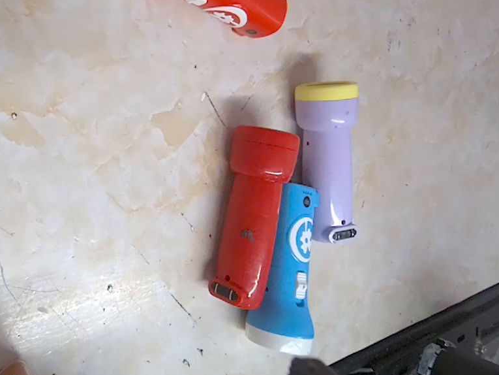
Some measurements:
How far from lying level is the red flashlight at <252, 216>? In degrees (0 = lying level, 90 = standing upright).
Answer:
4 degrees
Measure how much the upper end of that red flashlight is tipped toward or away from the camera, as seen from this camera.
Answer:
toward the camera by 6 degrees
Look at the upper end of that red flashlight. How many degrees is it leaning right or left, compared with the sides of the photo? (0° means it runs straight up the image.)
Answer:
right by 11 degrees
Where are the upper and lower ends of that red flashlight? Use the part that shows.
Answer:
<269, 129> and <235, 306>
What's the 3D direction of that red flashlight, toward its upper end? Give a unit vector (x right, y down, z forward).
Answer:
x=0.21, y=-0.98, z=-0.05
